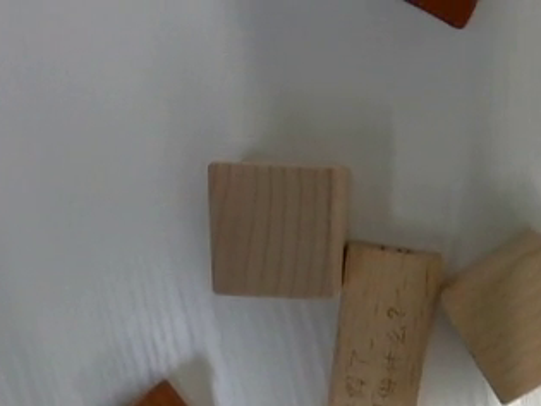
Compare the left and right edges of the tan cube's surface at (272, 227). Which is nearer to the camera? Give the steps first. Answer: Normal (right, down, forward): x=-0.19, y=0.06, z=-0.98
Result: Right.
